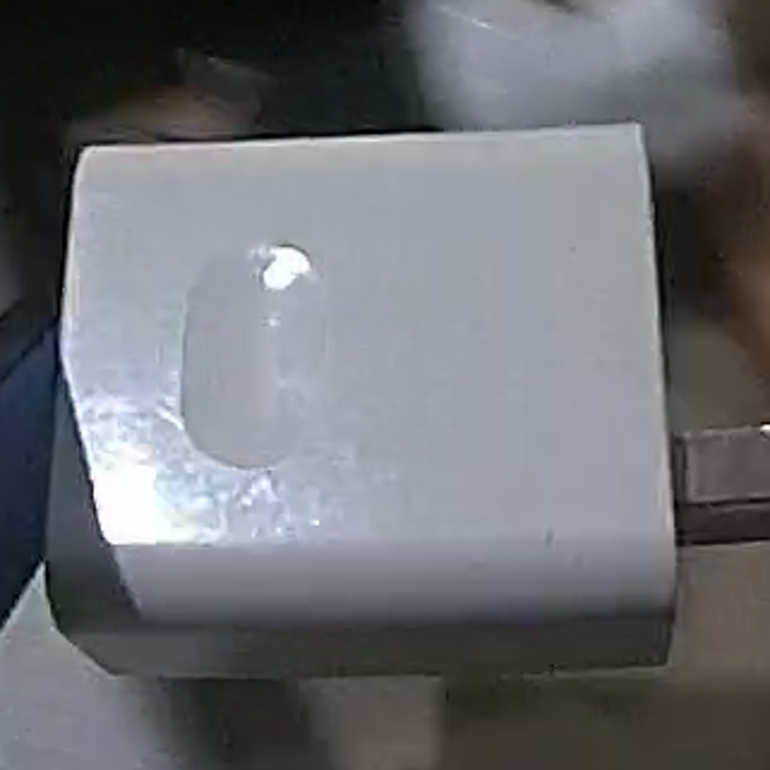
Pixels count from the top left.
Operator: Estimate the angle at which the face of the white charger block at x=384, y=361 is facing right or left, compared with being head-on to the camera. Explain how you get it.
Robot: Normal (right, down, forward): (-0.03, -0.35, -0.94)
Result: left by 2°
